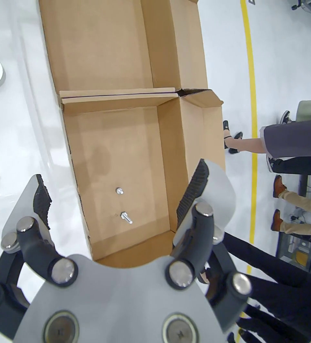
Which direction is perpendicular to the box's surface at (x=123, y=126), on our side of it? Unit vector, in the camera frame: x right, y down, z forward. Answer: (0.54, 0.13, -0.83)
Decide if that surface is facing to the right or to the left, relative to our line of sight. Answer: To the right.
